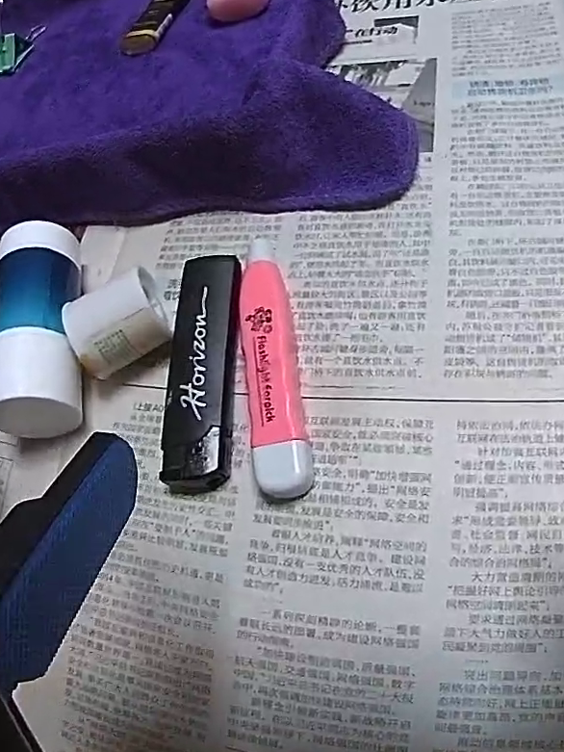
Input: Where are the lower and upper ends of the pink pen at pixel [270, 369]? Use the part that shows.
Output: [287, 499] and [257, 239]
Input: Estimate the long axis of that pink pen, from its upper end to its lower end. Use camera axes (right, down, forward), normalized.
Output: (0.11, 0.90, -0.42)
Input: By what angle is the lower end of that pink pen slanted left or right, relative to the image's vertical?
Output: right by 7 degrees
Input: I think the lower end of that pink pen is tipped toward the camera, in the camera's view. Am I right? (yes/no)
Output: yes
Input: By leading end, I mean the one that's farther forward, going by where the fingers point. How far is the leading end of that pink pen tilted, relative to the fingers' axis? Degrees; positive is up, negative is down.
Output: 41
